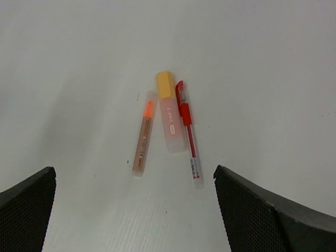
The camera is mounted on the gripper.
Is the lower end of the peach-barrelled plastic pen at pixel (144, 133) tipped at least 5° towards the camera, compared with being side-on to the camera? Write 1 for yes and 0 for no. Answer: 1
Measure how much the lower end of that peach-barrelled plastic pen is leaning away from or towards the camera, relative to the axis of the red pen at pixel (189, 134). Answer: 2° away from the camera
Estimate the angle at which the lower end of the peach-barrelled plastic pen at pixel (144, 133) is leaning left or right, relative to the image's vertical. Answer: 11° left
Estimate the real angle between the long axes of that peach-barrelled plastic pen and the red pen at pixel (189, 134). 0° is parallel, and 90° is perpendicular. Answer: 17°
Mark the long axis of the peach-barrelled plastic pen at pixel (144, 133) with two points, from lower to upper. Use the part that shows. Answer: (137, 176) and (152, 91)
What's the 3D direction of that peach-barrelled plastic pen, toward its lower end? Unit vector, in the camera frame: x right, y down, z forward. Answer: x=-0.14, y=0.92, z=-0.37
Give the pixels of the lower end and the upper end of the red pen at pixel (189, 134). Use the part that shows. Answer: (200, 188) and (179, 81)
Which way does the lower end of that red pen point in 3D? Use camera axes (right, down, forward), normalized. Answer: x=0.16, y=0.91, z=-0.38
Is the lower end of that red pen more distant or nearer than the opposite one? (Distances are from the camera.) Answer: nearer
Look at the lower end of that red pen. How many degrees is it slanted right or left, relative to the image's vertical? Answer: 11° right
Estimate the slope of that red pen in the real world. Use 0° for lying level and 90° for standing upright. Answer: 3°
